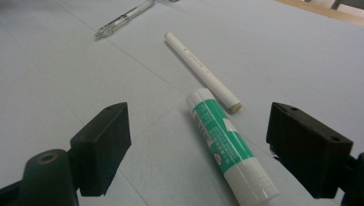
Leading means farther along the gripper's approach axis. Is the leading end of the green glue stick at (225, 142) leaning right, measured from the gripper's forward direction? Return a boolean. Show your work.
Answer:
Ends: upper (194, 91); lower (261, 204)
Axis, lower to upper (right, down, forward): [-0.38, -0.73, 0.57]
Fingers: [-0.01, -0.31, 0.95]
Result: False
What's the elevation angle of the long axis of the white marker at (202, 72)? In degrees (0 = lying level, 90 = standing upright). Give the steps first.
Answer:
Ends: upper (165, 34); lower (239, 109)
Axis, lower to upper (right, down, forward): [-0.50, -0.67, 0.55]
Up: [0.01, -0.64, -0.77]
Result: 0°.
